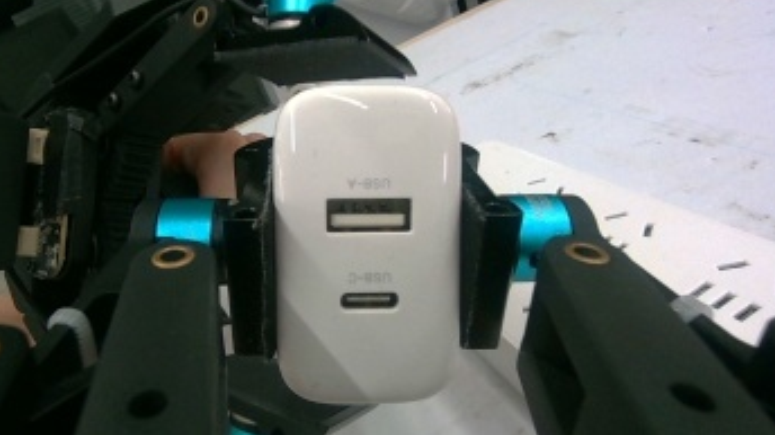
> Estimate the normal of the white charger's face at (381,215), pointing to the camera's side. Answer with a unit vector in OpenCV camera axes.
[0.11, 0.11, -0.99]
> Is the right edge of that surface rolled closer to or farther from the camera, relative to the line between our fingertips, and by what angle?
Closer by 3°.
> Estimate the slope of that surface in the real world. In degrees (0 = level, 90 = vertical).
65°.
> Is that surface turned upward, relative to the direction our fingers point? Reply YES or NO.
YES
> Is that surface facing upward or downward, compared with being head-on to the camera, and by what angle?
Down by 6°.
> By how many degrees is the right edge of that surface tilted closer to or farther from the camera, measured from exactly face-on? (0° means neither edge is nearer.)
Farther by 6°.
